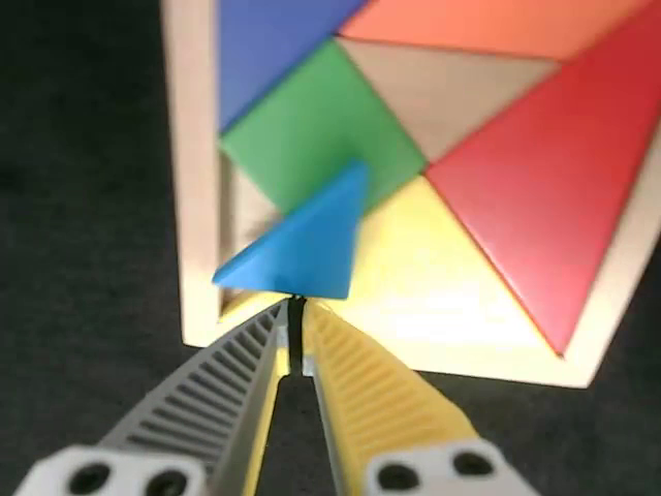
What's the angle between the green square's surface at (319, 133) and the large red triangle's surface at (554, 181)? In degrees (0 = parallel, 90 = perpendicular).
1 degree.
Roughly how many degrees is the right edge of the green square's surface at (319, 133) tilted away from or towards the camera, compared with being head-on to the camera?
Towards the camera by 3 degrees.
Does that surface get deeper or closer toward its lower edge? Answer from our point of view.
Deeper.
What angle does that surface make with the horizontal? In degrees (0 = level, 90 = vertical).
1 degree.
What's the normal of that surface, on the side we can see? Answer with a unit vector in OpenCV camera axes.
(-0.03, 0.44, -0.90)
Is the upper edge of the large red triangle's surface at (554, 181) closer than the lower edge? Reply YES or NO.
YES
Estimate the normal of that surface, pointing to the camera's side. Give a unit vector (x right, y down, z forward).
(-0.02, 0.46, -0.89)
